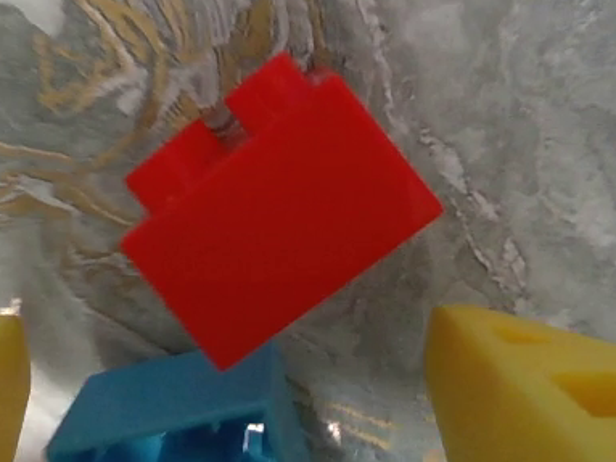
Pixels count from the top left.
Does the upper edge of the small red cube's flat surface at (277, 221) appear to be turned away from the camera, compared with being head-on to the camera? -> no
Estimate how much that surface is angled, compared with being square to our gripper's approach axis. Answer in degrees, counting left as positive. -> 8
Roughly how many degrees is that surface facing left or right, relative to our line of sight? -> 3° left
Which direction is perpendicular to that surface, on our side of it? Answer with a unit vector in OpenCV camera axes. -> [-0.01, 0.28, -0.96]
